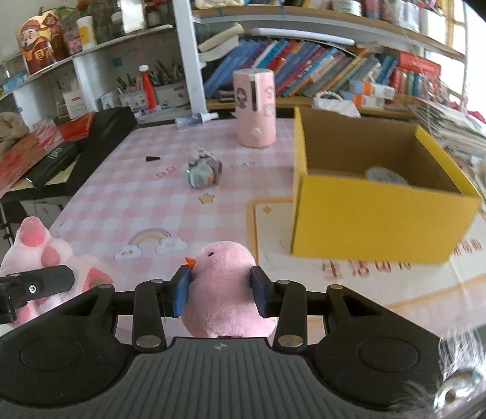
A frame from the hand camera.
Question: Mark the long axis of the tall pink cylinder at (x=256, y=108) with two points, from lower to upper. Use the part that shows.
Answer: (x=259, y=148) and (x=252, y=68)

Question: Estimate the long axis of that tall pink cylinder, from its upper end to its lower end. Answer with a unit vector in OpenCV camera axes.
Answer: (0.08, 0.76, 0.65)

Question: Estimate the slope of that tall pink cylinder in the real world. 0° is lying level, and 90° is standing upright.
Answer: 88°

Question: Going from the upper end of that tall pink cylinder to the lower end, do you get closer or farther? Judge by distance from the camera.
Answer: farther

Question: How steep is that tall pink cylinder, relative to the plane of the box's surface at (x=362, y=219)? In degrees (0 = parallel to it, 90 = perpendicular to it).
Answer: 2°

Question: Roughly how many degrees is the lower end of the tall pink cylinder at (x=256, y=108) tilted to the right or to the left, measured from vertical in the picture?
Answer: 5° right

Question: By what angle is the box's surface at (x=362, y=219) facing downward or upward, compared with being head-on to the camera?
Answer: 46° down

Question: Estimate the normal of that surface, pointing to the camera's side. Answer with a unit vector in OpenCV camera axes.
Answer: (-0.16, 0.67, -0.72)

